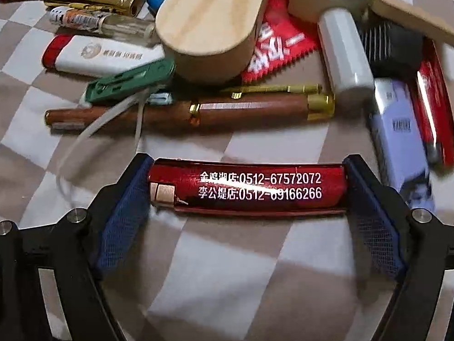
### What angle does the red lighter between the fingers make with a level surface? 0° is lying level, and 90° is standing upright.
1 degree.

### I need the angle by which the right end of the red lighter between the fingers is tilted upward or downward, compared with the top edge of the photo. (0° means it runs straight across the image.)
1 degree down.

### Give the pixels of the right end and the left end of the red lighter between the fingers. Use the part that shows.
x=348, y=188 and x=148, y=185

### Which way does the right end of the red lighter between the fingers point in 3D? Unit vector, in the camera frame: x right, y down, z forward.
(1.00, 0.03, -0.05)

